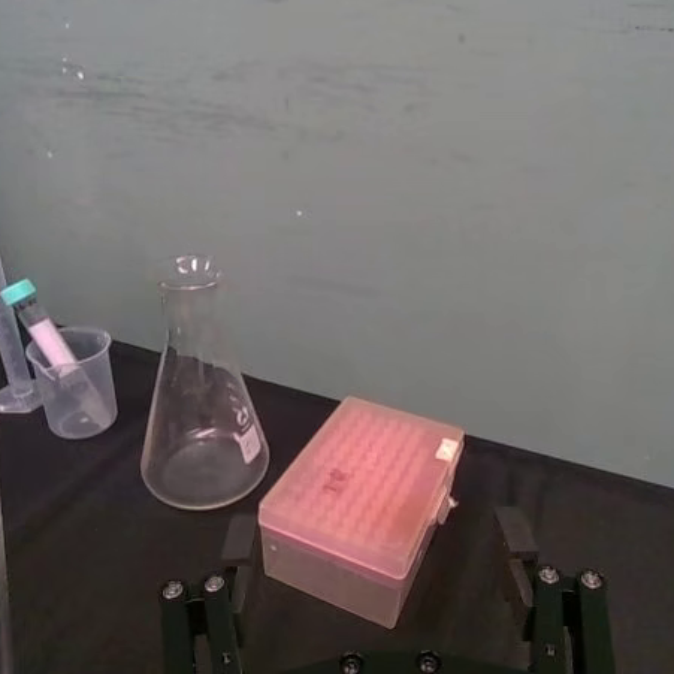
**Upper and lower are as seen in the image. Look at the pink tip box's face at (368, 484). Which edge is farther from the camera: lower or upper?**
upper

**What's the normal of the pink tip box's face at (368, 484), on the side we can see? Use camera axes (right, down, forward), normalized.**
[0.05, -0.86, -0.51]

